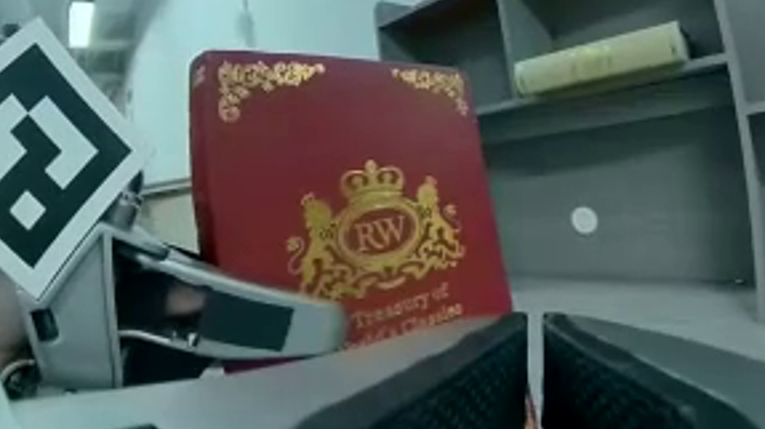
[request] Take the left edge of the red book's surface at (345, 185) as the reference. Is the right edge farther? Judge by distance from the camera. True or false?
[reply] True
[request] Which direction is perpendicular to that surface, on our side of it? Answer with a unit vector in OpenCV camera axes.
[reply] (0.44, 0.02, -0.90)
